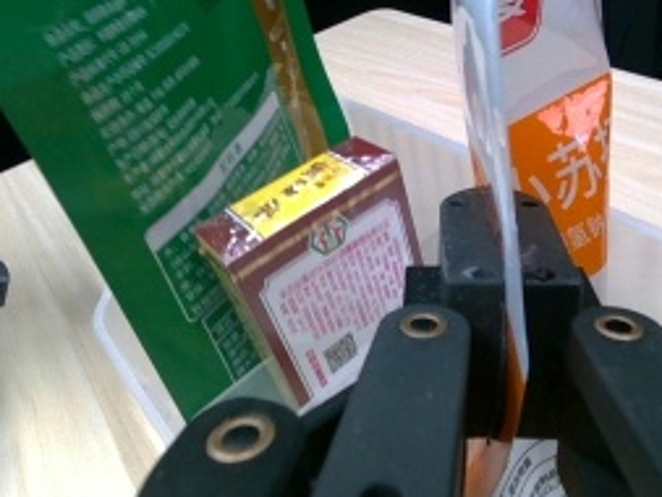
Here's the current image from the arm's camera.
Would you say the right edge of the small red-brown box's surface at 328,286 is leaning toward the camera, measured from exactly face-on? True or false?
false
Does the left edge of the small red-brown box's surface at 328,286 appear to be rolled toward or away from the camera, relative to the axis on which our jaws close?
toward
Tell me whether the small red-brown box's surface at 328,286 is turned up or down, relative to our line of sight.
down
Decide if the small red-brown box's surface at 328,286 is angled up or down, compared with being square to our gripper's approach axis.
down
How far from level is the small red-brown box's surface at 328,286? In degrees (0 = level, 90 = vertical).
89 deg
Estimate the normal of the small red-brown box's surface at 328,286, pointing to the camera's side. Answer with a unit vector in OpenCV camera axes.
[0.53, 0.42, -0.73]
